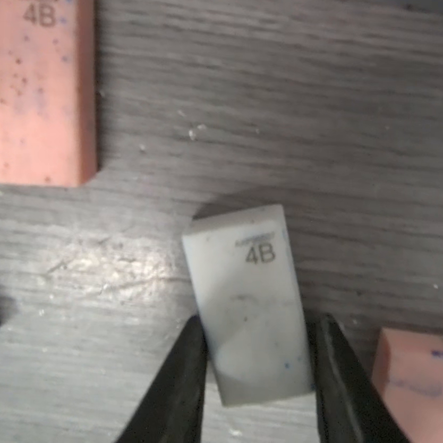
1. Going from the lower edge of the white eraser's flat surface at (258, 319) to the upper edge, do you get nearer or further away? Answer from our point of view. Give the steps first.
Normal (right, down, forward): (-0.10, 0.26, -0.96)
Result: Nearer.
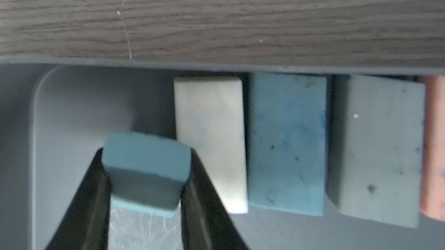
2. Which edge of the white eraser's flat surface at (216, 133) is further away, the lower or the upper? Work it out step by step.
Normal (right, down, forward): (0.11, 0.38, -0.92)
Result: Lower.
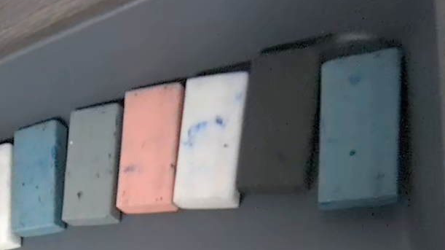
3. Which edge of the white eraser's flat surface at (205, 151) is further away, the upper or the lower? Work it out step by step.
Normal (right, down, forward): (-0.33, -0.39, -0.86)
Result: Upper.
